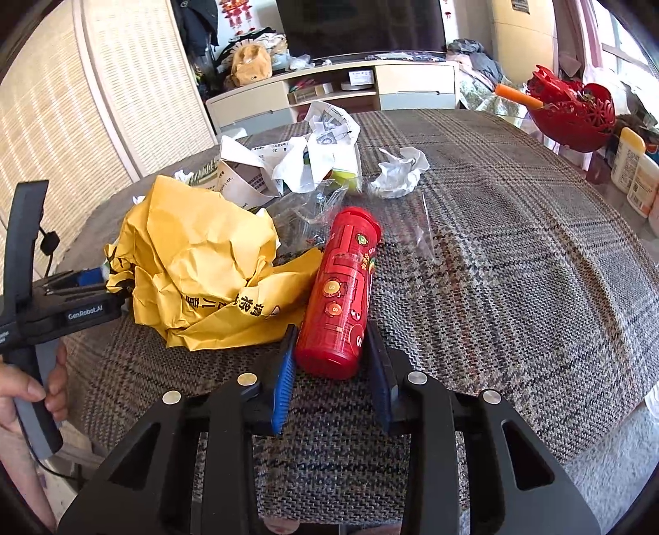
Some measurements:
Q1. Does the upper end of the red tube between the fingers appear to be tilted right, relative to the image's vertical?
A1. yep

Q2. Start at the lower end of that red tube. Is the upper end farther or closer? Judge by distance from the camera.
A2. farther

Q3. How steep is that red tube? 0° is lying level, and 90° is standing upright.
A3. 4 degrees

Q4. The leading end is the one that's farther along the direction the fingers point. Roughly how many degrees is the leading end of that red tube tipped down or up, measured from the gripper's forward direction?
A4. 40 degrees up

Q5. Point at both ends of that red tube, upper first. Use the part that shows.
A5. [360, 207] and [323, 378]

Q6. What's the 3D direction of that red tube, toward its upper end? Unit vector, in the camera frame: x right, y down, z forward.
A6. [0.21, -0.79, 0.57]

